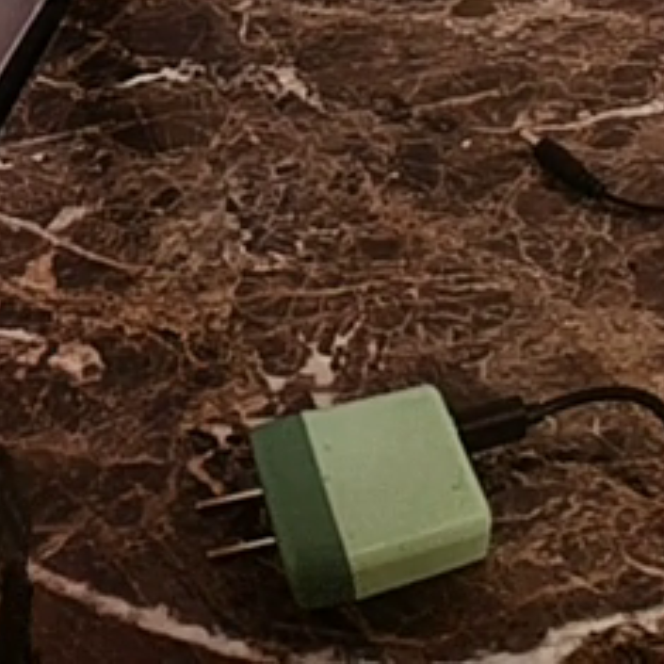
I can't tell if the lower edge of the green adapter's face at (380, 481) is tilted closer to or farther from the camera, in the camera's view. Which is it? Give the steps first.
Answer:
Normal (right, down, forward): x=-0.02, y=-0.58, z=-0.81
Result: Closer
